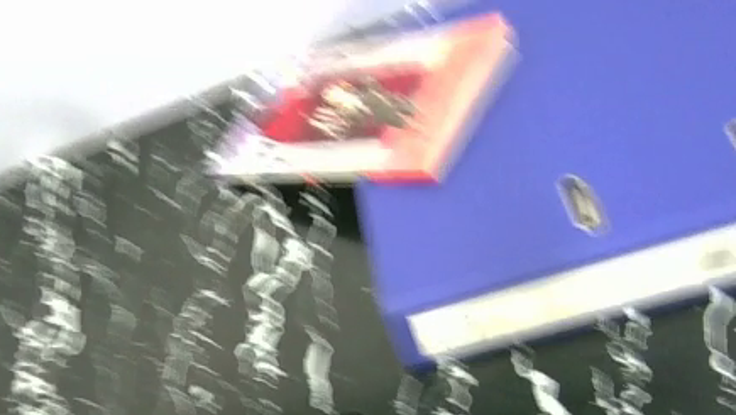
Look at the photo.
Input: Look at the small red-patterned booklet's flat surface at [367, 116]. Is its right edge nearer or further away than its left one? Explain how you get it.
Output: Normal (right, down, forward): [-0.39, -0.66, -0.64]
Result: Nearer.
